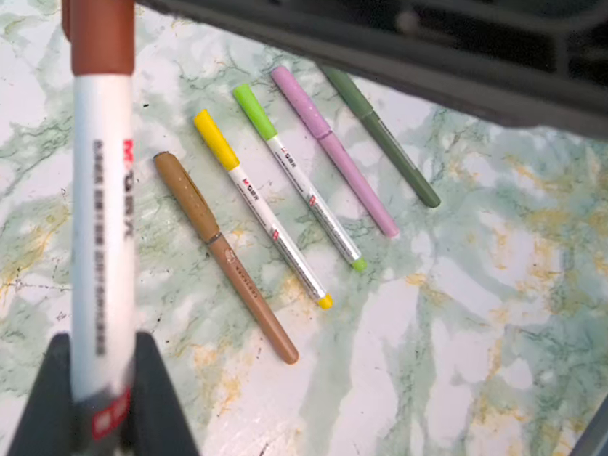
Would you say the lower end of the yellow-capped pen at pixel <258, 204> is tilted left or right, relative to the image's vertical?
right
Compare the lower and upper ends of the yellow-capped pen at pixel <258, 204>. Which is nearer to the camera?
upper
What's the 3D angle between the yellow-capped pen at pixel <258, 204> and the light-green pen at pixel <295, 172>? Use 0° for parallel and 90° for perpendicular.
2°
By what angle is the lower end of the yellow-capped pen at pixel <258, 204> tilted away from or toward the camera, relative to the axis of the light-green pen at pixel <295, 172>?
2° away
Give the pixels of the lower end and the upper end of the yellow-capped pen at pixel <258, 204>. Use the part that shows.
<328, 308> and <197, 114>
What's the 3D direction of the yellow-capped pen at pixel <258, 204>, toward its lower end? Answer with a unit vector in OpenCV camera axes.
x=0.53, y=0.80, z=0.28
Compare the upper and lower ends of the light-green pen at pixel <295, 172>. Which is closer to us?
upper
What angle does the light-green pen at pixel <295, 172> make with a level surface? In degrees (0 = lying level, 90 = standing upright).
1°
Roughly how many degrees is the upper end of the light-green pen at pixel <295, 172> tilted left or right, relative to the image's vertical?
34° left
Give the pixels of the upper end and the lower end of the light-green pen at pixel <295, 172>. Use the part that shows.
<236, 87> and <362, 271>
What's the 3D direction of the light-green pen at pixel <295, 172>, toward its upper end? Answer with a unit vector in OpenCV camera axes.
x=-0.53, y=-0.81, z=-0.25
